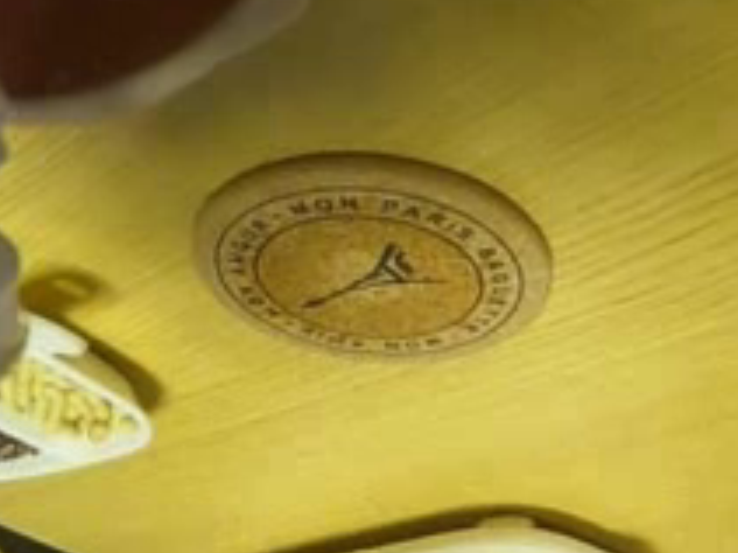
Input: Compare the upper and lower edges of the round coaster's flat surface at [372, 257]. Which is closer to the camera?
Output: The upper edge.
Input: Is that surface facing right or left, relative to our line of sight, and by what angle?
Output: Left by 10 deg.
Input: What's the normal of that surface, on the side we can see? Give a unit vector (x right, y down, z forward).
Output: [-0.11, 0.77, -0.63]
